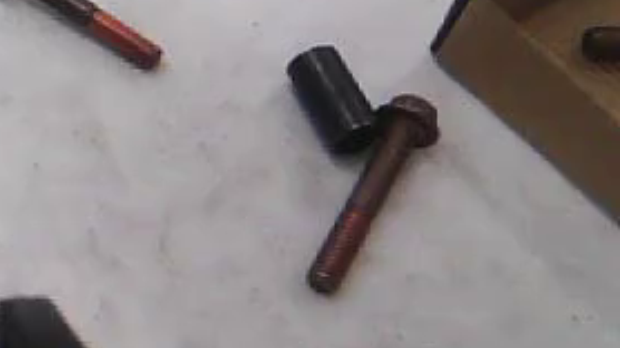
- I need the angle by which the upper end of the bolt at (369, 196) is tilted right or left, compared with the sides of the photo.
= right by 28°
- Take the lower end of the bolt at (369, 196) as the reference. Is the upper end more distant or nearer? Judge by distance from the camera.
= more distant
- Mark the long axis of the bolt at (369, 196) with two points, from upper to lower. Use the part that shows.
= (422, 99) and (317, 292)
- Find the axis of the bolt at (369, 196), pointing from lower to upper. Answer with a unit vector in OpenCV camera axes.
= (0.42, -0.76, 0.50)
